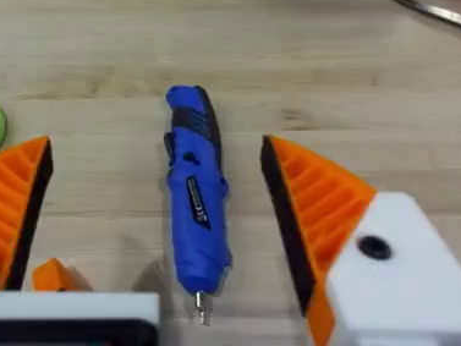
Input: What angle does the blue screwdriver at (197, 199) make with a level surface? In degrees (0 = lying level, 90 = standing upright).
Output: 1 degree
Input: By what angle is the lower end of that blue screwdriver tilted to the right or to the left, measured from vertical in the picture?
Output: To the right by 3 degrees
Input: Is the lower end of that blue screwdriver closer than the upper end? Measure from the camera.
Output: Yes
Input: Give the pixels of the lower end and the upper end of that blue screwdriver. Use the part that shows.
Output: (204, 324) and (190, 85)
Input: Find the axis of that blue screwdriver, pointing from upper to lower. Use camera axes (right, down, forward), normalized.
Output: x=0.08, y=0.91, z=-0.41
